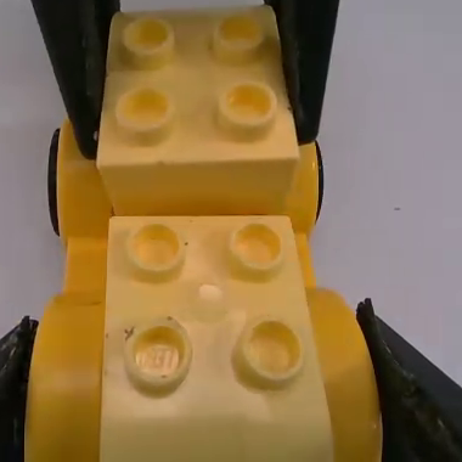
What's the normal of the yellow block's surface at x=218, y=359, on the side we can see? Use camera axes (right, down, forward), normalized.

x=0.09, y=-0.51, z=-0.86

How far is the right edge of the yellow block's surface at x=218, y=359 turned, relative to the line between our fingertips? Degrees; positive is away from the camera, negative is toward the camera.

1

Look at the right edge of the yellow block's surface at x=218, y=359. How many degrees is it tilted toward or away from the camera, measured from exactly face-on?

4° away

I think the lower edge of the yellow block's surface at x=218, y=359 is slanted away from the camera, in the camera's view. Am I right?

nope

